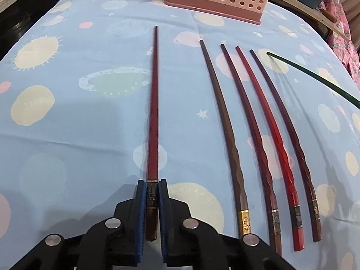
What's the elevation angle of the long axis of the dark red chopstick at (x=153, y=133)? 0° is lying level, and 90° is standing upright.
1°.

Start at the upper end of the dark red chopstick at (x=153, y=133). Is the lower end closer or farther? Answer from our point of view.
Closer.

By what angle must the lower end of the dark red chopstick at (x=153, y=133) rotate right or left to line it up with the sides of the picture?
Turn it 1° right.

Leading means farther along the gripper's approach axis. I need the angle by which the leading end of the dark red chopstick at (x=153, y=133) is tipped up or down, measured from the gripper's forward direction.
43° up.

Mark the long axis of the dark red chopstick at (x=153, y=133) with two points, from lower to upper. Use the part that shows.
(x=151, y=240) and (x=155, y=26)

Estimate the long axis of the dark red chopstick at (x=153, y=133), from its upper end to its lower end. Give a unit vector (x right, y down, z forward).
x=0.05, y=0.85, z=-0.52

